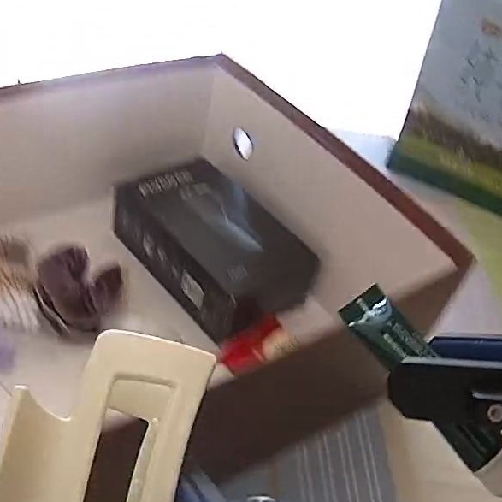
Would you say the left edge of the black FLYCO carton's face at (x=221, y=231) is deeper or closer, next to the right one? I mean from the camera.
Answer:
closer
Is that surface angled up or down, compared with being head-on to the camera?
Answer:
up
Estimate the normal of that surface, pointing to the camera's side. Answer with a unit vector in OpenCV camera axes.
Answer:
[0.23, -0.73, -0.64]
